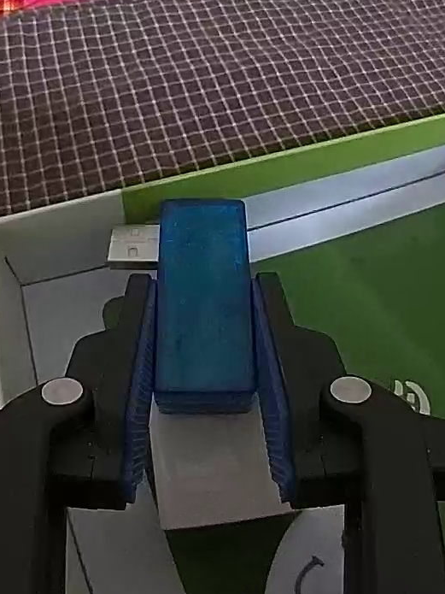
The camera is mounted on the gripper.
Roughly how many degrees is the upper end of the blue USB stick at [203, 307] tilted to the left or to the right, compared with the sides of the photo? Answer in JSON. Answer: {"direction": "left", "degrees": 1}
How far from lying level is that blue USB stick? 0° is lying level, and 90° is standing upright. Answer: 3°
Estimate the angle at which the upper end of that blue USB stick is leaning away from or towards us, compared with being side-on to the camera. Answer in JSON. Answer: {"direction": "away", "degrees": 26}
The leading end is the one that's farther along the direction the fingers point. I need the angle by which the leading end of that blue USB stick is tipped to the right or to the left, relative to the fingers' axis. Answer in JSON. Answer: {"direction": "left", "degrees": 1}
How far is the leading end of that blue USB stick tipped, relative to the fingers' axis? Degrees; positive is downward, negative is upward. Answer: -33
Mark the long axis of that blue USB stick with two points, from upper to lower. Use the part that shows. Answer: [201, 200] and [205, 413]
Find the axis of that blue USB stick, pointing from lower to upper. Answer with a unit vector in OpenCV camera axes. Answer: (-0.04, -0.90, 0.44)
